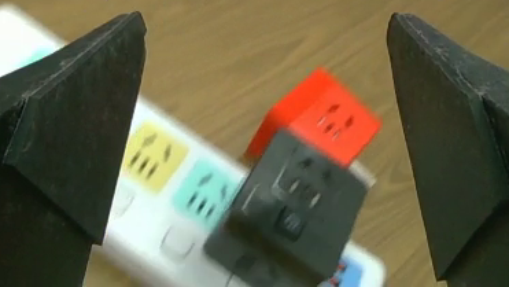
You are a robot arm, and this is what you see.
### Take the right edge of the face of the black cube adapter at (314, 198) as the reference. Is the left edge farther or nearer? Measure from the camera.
nearer

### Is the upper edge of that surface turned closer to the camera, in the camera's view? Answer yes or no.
no

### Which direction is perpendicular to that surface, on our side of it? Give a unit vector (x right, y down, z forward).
[0.30, -0.45, -0.84]

